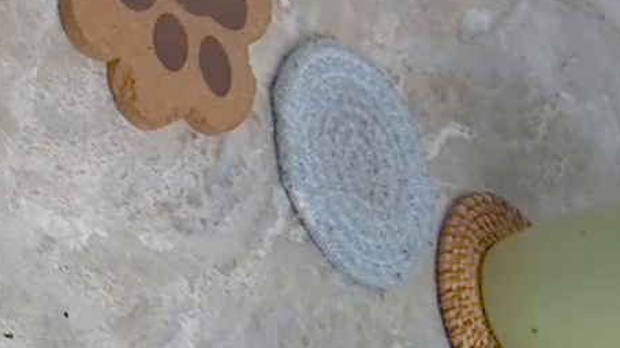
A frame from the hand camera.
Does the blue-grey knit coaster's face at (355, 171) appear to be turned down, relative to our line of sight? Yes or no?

no

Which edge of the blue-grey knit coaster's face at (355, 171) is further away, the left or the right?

the right edge

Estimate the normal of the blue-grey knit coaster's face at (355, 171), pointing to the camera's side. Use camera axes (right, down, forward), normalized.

(0.82, -0.22, -0.53)

